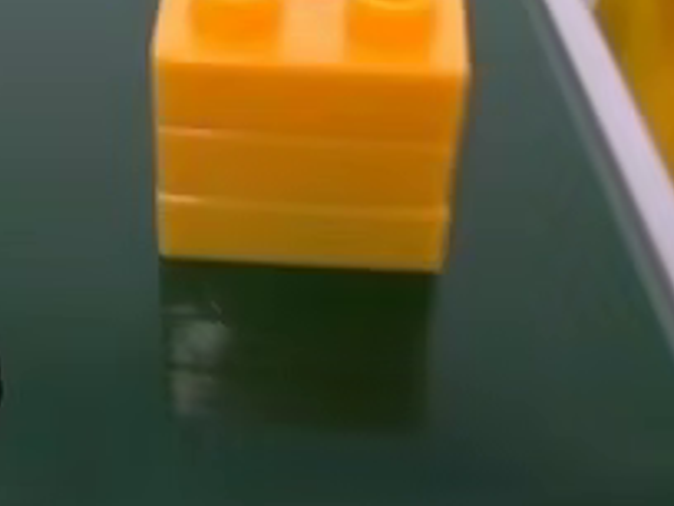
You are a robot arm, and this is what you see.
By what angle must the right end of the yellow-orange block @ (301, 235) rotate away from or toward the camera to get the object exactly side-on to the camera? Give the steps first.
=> Ends: right (446, 244); left (155, 226)
Axis, left to right (right, down, forward): (1.00, 0.06, 0.00)
Result: turn it 2° away from the camera
